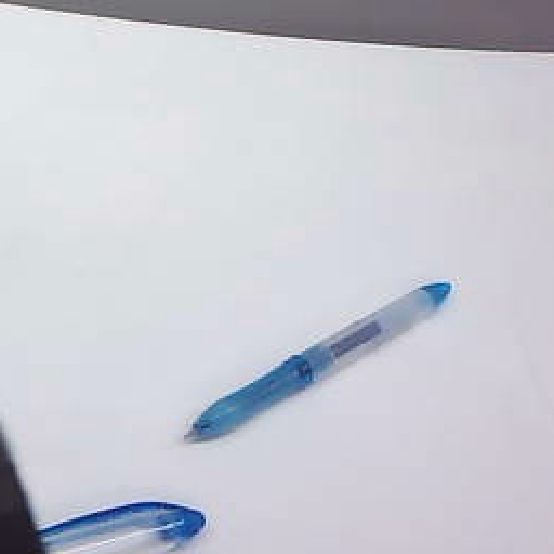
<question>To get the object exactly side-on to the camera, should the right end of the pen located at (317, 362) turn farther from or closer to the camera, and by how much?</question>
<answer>turn it closer to the camera by 42 deg</answer>
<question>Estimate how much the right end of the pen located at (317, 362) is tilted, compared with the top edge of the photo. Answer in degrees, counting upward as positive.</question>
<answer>30</answer>
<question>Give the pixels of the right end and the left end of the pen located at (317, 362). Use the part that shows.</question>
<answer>(452, 286) and (186, 437)</answer>
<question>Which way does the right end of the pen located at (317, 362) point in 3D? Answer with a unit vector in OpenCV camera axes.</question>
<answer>[0.67, -0.34, 0.66]</answer>
